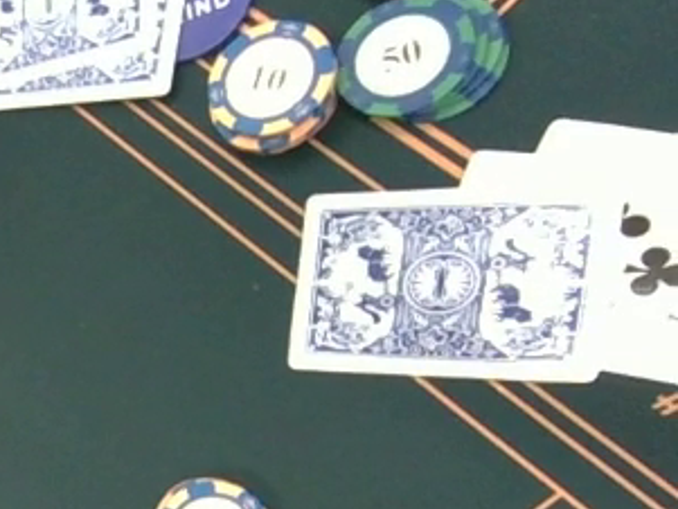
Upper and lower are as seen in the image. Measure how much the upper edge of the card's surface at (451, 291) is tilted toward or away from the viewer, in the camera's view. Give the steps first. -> Normal (right, down, forward): [-0.11, -0.17, -0.98]
Result: away from the viewer by 8 deg
